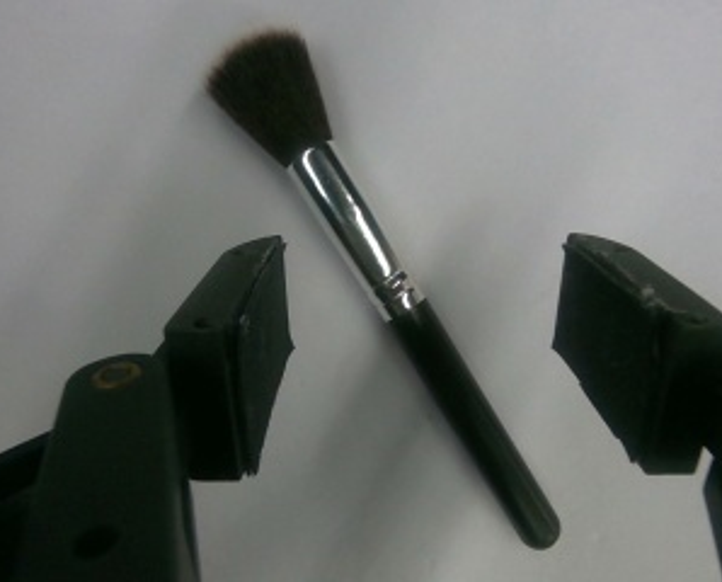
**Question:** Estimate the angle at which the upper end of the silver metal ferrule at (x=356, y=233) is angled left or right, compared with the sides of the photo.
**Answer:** 32° left

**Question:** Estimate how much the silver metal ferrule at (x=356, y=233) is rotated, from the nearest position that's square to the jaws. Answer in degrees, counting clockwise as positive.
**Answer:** -33

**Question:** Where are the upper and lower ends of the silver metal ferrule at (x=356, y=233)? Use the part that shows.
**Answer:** (x=305, y=150) and (x=405, y=313)

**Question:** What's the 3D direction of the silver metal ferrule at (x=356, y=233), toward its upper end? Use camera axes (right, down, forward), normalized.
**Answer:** [-0.53, -0.85, -0.06]

